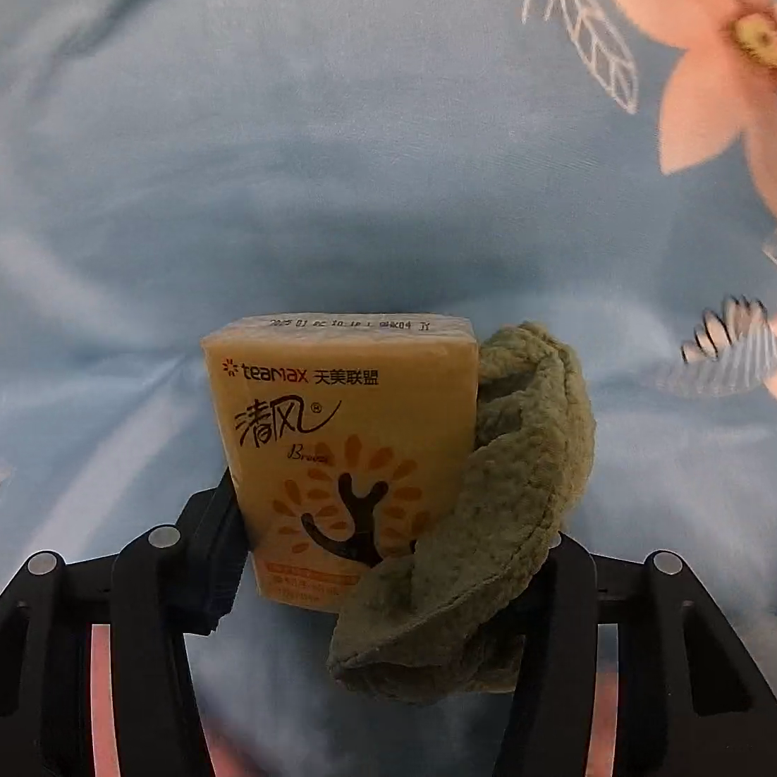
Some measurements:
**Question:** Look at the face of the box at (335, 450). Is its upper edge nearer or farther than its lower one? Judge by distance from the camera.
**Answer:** Nearer.

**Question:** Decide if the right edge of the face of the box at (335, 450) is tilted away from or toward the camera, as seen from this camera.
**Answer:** Toward the camera.

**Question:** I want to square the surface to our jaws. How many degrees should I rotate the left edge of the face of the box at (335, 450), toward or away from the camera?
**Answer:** Turn it toward the camera by 11°.

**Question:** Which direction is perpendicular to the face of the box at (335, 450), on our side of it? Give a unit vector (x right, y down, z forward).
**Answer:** (-0.12, 0.33, -0.93)

